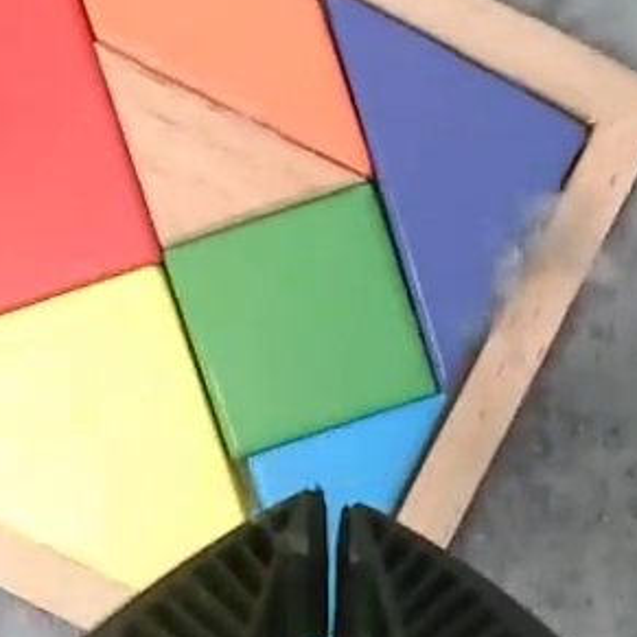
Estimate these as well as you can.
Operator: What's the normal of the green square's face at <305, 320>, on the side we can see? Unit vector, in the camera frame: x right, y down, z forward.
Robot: x=-0.12, y=-0.09, z=-0.99
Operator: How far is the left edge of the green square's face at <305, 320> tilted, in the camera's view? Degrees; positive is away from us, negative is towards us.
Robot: 8
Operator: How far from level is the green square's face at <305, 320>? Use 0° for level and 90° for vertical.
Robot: 4 degrees.
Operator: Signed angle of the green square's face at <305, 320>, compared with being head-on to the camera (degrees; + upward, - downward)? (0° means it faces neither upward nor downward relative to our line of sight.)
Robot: 5
